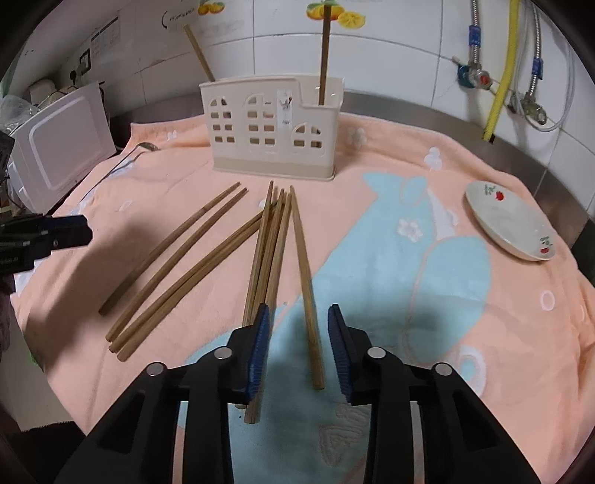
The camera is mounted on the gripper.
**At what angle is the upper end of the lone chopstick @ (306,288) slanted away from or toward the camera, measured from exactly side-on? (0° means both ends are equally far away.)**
away from the camera by 41°

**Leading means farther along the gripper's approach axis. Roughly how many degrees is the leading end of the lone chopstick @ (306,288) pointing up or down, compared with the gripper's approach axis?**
up by 33°

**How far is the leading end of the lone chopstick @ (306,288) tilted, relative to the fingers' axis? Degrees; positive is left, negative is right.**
6

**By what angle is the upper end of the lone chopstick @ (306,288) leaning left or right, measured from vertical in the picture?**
left by 8°

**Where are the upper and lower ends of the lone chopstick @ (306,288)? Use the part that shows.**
(292,185) and (320,389)

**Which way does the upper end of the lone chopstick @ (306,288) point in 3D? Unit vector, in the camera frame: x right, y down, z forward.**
x=-0.09, y=-0.71, z=0.70

